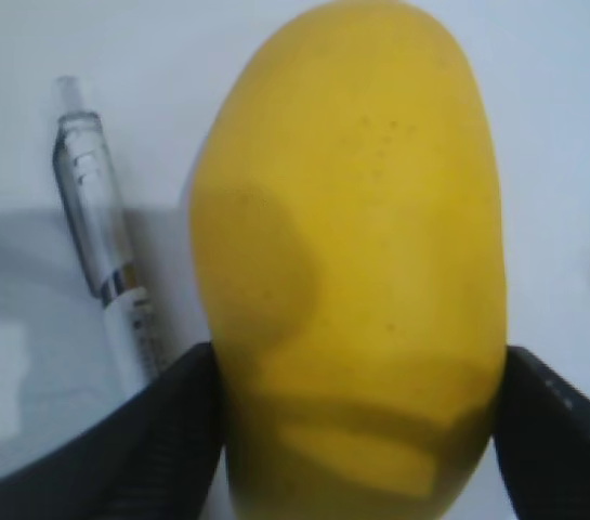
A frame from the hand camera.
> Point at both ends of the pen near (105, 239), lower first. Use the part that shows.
(144, 392) and (62, 77)
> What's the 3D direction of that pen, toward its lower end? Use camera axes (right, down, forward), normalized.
x=0.29, y=0.95, z=-0.12
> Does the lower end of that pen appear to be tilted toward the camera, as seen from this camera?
yes
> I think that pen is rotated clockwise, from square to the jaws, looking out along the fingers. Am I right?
no
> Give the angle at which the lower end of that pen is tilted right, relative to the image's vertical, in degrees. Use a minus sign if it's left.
15
